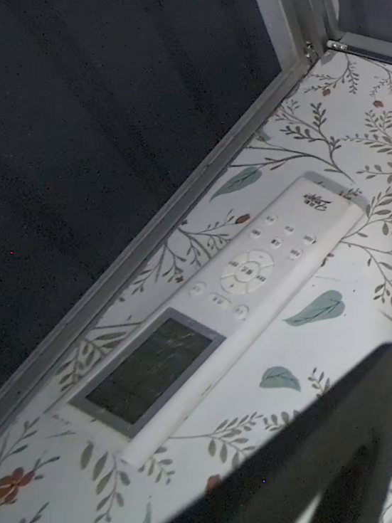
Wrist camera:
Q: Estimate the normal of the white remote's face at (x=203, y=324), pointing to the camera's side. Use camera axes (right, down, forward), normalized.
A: x=-0.33, y=-0.47, z=-0.82
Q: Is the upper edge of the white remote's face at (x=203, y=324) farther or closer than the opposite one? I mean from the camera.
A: Farther.
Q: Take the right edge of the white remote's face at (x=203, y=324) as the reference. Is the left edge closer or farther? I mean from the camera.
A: Farther.
